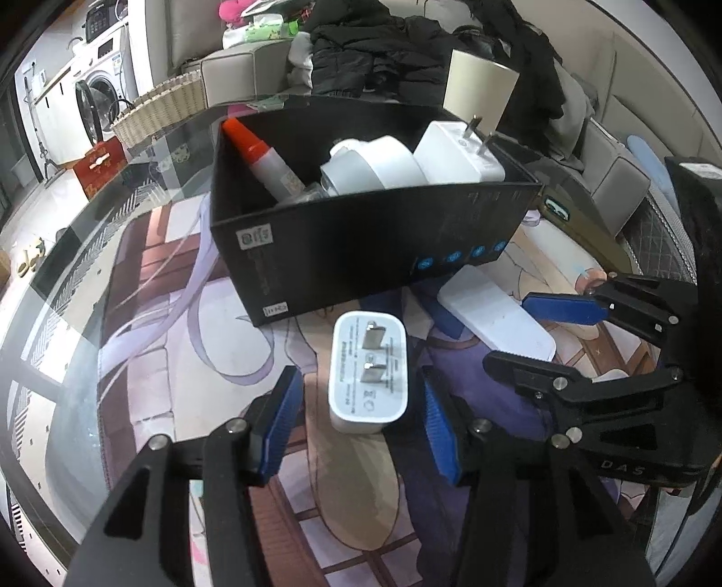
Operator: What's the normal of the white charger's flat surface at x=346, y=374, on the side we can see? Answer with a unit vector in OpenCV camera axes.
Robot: (0.03, -0.52, -0.85)
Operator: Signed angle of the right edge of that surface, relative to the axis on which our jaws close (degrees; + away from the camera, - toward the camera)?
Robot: 0
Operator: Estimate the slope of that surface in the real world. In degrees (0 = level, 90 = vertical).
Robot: 5°.
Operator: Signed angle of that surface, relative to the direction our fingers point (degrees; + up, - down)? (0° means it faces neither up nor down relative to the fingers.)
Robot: 45
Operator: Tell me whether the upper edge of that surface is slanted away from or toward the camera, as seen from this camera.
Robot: Away.
